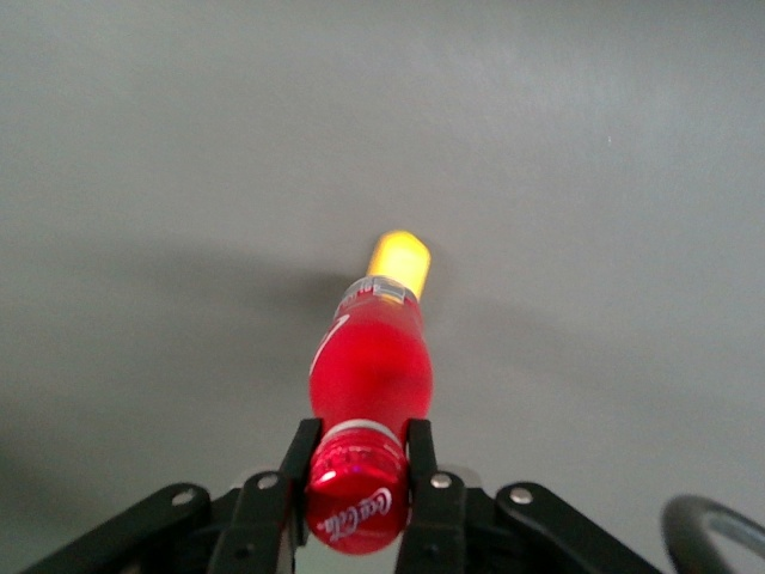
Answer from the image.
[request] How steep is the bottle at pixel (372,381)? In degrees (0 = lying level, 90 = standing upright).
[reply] 86°.
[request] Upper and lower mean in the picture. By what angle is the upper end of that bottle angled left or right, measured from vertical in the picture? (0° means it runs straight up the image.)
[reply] 10° right.
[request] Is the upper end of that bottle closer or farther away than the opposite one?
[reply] Farther away.
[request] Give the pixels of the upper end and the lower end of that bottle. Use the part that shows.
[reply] (399,230) and (341,552)
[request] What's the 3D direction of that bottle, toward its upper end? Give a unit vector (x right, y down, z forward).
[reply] [0.07, -0.30, 0.95]
